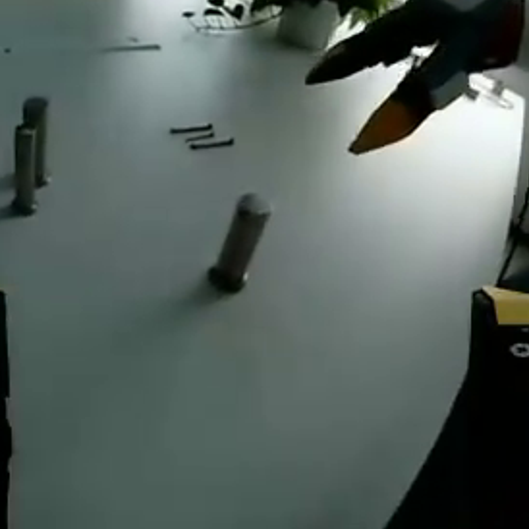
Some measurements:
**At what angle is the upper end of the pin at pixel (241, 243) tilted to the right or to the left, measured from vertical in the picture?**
21° to the right

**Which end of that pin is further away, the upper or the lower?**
the lower end

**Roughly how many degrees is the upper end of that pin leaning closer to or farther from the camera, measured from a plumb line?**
0°

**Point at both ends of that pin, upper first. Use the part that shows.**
(259, 195) and (222, 290)

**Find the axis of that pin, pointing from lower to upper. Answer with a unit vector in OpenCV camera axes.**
x=0.30, y=-0.68, z=-0.67

